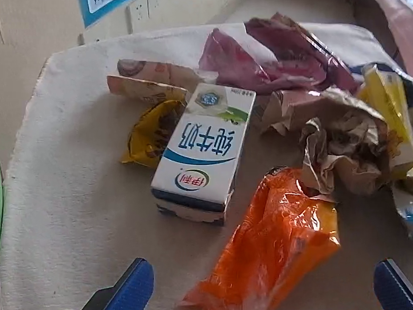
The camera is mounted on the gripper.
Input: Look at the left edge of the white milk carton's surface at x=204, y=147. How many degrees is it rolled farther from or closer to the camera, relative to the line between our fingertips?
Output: closer to the camera by 7°
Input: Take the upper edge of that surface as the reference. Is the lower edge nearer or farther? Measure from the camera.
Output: nearer
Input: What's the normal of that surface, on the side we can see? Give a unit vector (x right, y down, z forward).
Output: x=-0.03, y=-0.60, z=-0.80
